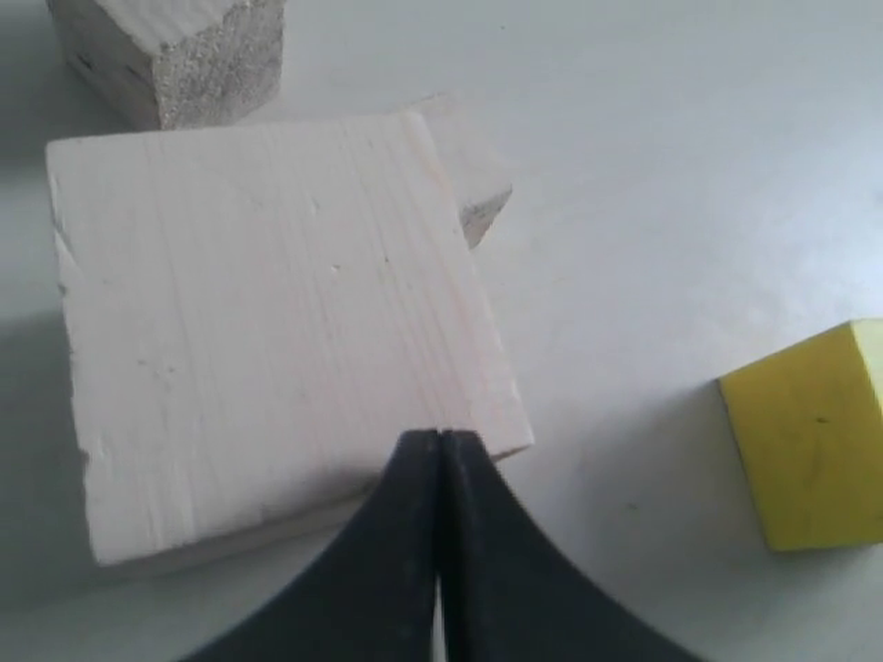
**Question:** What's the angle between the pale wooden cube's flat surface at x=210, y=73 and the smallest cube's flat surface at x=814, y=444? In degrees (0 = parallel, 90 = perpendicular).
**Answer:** 49°

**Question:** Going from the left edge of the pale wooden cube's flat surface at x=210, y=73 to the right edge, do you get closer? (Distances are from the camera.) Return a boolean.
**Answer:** false

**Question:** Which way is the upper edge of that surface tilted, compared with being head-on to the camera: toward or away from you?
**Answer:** toward me

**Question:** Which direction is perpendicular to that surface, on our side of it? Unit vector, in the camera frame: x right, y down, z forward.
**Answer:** [0.72, 0.69, -0.05]

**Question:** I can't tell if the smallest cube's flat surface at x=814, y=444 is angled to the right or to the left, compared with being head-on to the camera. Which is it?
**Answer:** to the left

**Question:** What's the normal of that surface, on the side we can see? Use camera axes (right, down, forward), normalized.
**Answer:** [-0.94, 0.02, -0.33]

